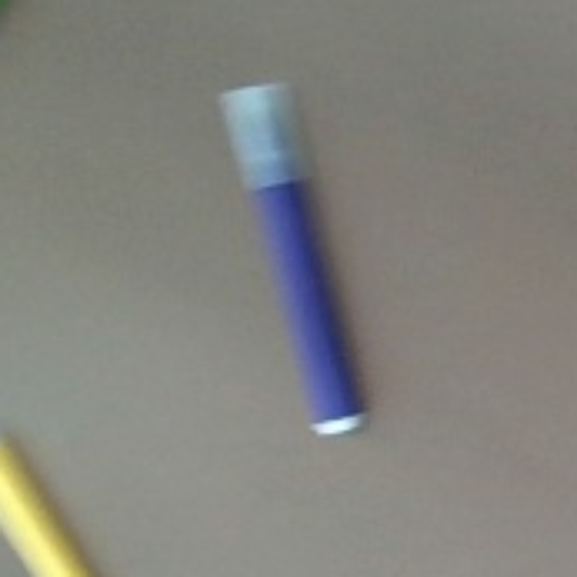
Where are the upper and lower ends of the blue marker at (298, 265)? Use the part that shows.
(250, 87) and (344, 433)
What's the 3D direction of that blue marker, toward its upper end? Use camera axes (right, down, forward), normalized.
(-0.23, -0.97, -0.07)
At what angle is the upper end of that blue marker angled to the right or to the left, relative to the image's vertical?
15° to the left
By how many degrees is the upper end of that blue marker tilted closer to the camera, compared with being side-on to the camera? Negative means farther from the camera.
3
